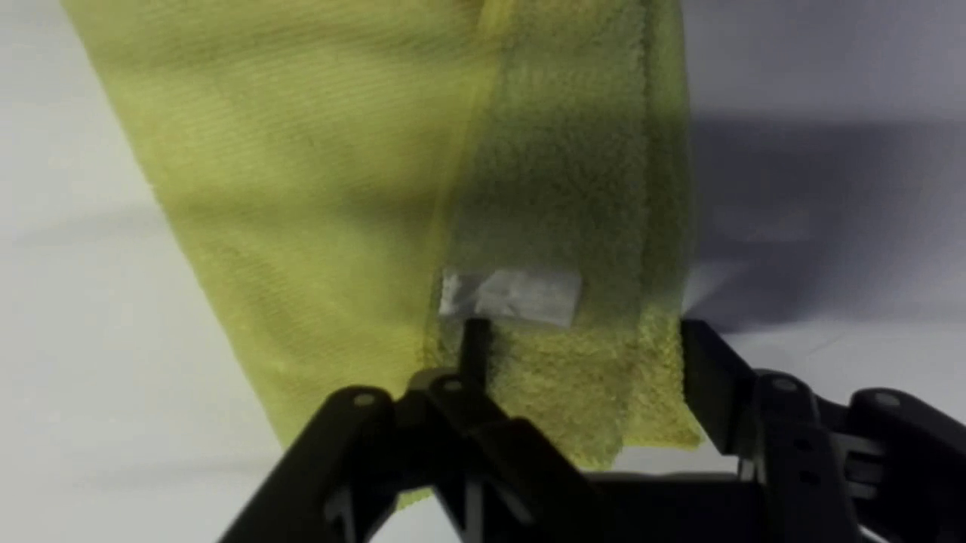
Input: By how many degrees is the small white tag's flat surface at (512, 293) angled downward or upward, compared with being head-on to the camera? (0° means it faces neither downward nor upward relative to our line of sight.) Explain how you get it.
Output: Normal (right, down, forward): x=-0.03, y=0.28, z=-0.96
Result: Down by 19 degrees
